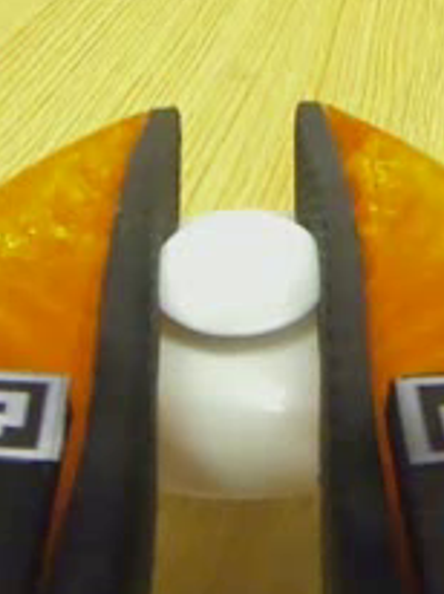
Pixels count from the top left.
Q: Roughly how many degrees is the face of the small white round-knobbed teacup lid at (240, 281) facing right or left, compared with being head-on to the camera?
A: 0°
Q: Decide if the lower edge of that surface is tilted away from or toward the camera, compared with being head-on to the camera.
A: toward
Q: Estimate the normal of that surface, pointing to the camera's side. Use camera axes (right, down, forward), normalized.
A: (-0.01, -0.62, -0.79)
